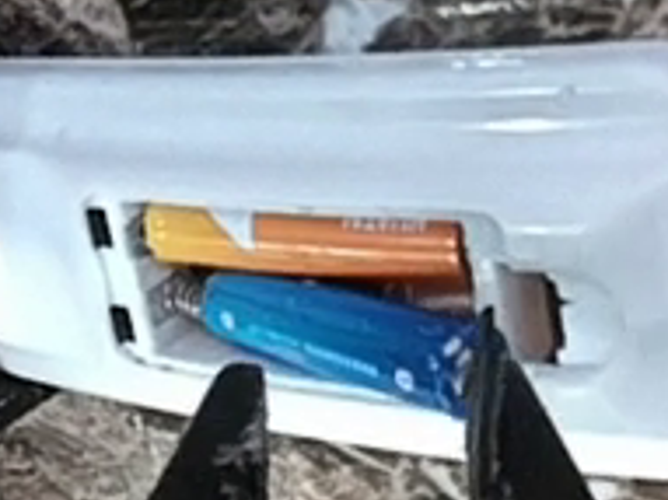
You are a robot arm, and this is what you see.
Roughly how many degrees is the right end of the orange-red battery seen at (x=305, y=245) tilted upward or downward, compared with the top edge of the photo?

4° down.

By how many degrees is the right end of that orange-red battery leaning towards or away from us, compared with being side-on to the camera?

34° towards.

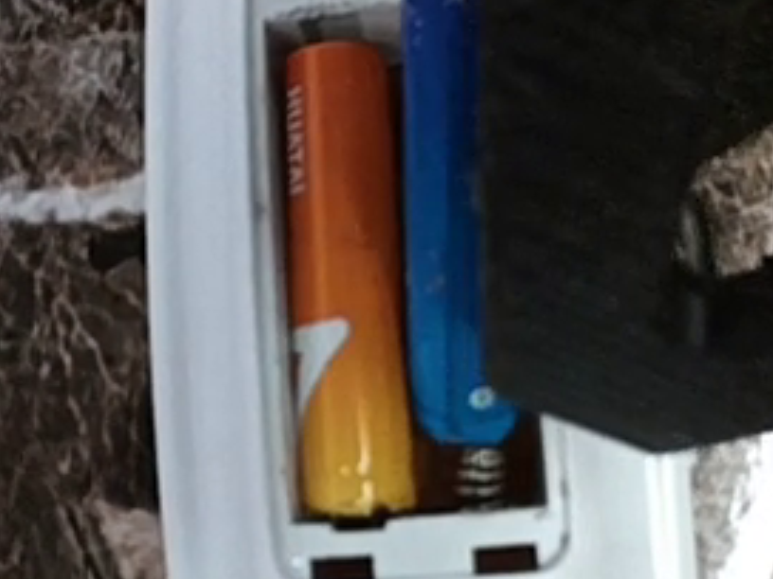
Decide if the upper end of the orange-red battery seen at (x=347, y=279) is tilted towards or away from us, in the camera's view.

Away.

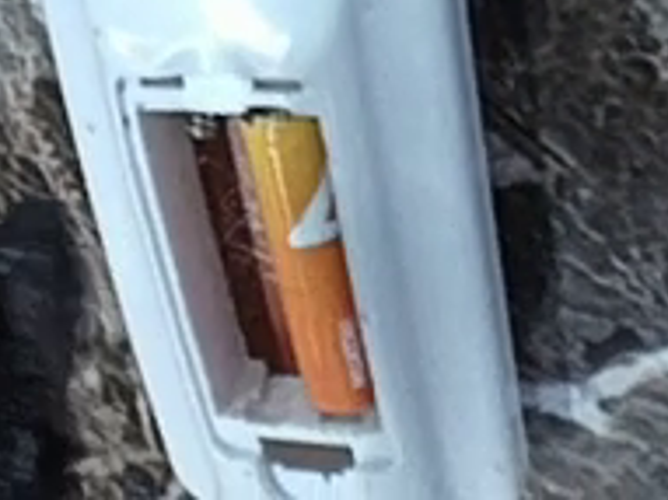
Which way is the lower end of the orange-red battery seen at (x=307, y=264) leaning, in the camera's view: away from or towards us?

Away.

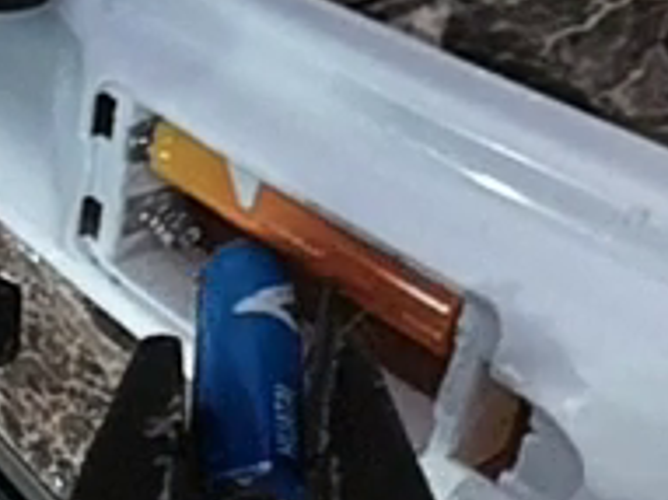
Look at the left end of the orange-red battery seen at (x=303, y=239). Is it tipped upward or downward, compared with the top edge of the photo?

Up.

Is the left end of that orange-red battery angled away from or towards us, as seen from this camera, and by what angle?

34° away.

